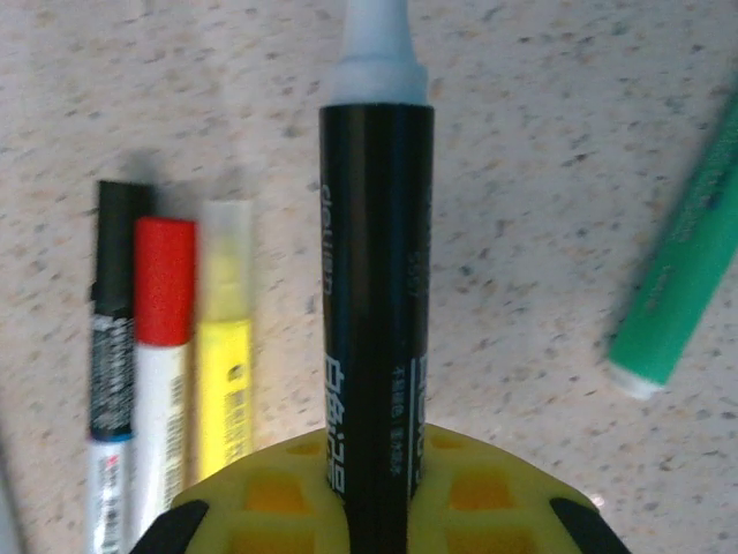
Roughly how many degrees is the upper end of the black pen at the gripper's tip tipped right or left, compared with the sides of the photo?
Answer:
right by 1°
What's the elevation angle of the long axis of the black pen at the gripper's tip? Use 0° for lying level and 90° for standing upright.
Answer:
5°
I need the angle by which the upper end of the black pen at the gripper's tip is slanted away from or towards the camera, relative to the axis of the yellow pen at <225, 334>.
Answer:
towards the camera by 6°
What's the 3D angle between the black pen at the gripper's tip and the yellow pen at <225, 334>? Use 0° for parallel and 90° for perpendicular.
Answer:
6°
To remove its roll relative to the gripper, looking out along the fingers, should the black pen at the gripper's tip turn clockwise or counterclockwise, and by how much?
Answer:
turn it counterclockwise by 2°
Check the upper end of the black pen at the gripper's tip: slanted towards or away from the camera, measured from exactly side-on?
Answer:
towards the camera
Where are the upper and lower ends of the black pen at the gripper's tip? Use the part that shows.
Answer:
<381, 0> and <371, 553>
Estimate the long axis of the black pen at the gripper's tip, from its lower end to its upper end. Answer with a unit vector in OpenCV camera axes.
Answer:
[0.01, -0.98, -0.20]
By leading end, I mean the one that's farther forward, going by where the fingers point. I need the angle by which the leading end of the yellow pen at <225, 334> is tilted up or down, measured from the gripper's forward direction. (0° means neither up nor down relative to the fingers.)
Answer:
up by 70°
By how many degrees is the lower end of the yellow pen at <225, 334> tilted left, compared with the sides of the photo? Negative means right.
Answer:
0
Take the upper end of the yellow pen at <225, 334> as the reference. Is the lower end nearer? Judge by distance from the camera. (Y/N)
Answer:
N
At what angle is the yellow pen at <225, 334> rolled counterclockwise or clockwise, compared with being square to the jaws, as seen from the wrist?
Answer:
clockwise by 3°
